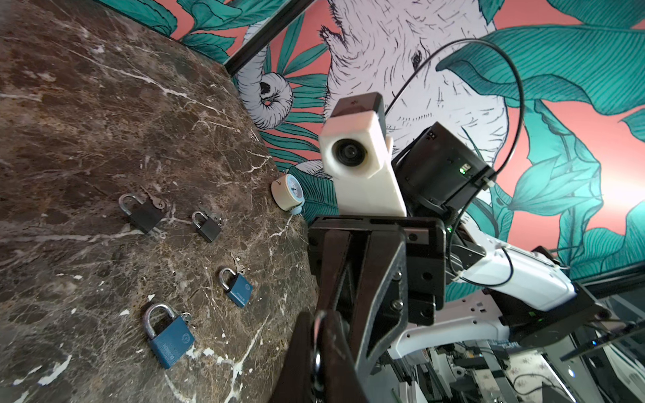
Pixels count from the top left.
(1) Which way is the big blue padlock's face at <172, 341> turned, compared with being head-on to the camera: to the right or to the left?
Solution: To the right
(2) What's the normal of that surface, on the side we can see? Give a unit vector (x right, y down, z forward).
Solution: (0.83, -0.43, -0.37)
